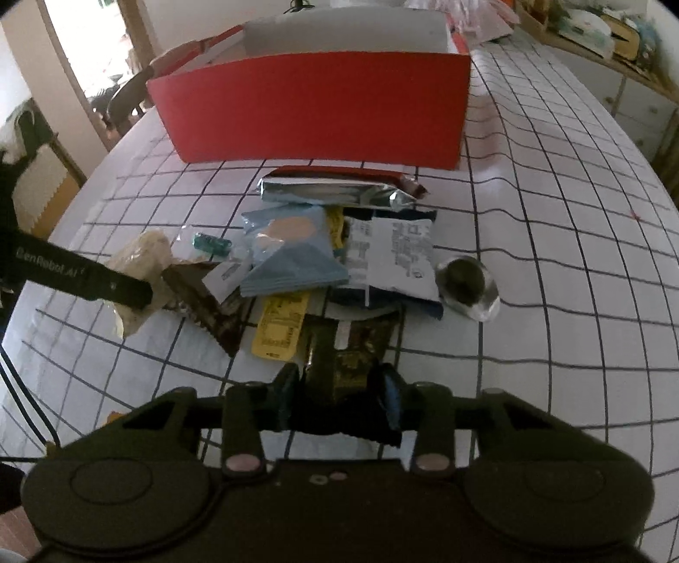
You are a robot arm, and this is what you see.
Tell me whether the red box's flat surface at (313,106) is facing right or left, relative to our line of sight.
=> Left
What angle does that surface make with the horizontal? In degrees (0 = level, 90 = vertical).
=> 85 degrees
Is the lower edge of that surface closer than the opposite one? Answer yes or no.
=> No
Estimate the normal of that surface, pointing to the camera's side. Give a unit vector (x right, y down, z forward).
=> [-0.21, 0.88, -0.43]
